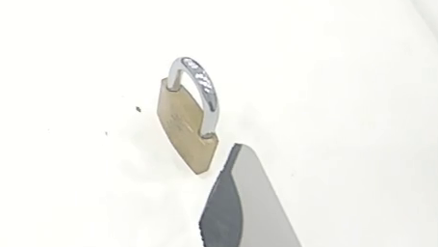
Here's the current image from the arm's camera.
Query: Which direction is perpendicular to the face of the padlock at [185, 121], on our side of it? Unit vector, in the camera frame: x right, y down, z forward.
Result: (-0.82, 0.32, -0.48)
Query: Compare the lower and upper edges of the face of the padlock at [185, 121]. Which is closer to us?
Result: upper
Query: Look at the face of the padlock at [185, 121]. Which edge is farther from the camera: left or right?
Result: left
